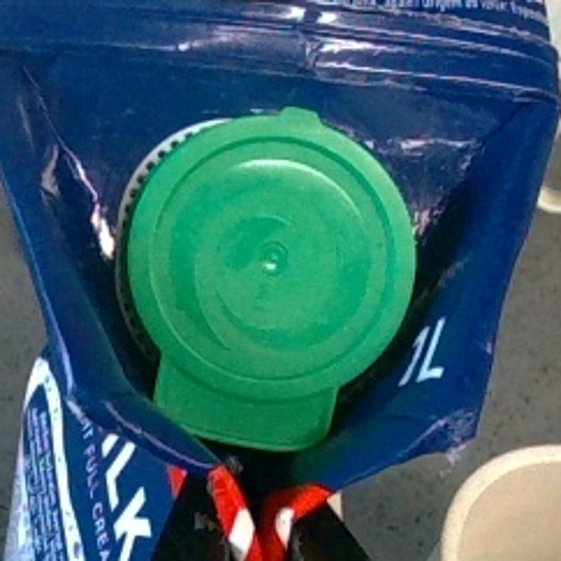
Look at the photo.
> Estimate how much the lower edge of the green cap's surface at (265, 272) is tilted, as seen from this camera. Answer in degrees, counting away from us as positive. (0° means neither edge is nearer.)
0
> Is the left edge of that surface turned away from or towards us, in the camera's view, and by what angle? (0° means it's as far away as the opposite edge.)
6° towards us
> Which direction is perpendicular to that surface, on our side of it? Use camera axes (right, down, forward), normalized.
[0.12, 0.01, -0.99]
